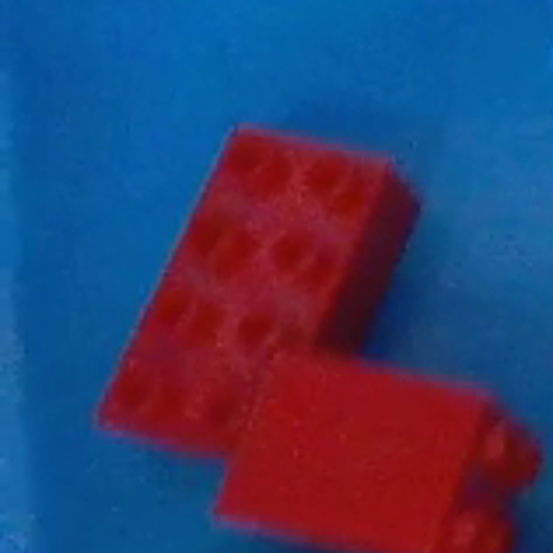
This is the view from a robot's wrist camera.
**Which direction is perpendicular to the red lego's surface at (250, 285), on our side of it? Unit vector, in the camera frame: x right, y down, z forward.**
(-0.40, -0.35, -0.85)

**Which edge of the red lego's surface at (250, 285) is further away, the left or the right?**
left

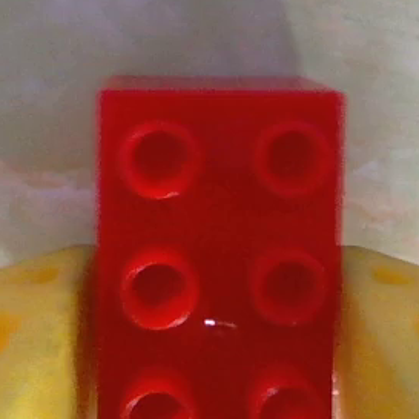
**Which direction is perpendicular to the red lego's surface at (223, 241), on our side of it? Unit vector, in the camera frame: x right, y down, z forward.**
(0.08, 0.32, -0.94)

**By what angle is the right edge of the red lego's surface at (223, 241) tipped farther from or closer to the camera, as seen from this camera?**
farther by 6 degrees

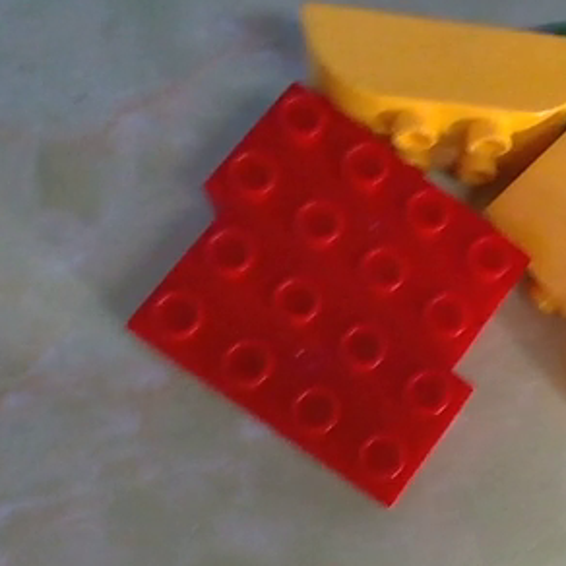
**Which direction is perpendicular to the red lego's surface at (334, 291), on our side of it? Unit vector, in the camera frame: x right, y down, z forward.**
(-0.08, -0.26, -0.96)

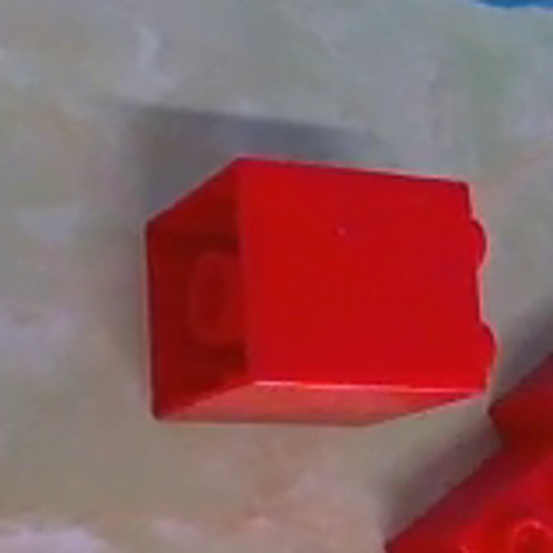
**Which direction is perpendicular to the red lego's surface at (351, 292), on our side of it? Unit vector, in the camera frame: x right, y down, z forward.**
(0.48, -0.24, -0.84)

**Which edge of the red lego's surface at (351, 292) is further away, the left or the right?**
right

